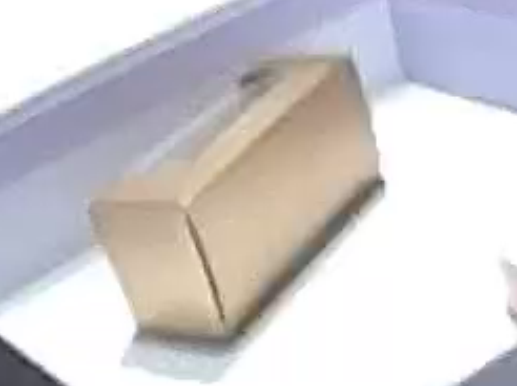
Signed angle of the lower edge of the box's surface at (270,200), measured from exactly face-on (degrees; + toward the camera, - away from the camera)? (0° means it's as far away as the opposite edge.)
-1
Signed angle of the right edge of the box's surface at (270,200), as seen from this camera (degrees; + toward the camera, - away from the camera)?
-55
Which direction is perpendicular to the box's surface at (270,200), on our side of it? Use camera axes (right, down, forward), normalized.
[0.82, 0.01, -0.58]
